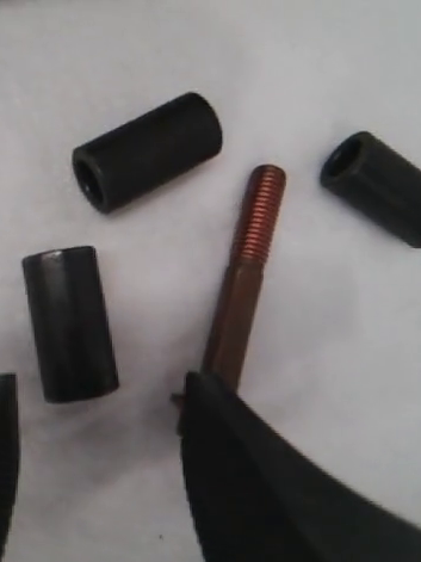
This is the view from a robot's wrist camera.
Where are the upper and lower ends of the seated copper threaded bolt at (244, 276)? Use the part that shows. (271, 165) and (217, 385)
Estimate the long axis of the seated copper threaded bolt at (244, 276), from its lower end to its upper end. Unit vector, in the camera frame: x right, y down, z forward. [0.24, -0.95, 0.22]
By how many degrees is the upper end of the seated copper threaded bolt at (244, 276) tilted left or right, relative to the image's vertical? Right by 14°.
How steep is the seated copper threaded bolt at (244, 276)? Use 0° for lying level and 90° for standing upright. 2°.
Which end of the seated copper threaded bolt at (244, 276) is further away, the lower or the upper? The upper end.
